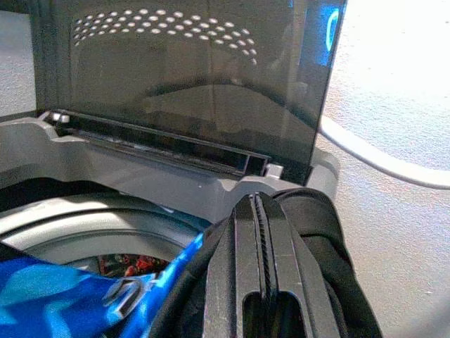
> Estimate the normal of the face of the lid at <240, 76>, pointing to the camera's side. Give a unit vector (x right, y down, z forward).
(-0.44, 0.23, -0.87)
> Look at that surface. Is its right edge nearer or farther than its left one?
nearer
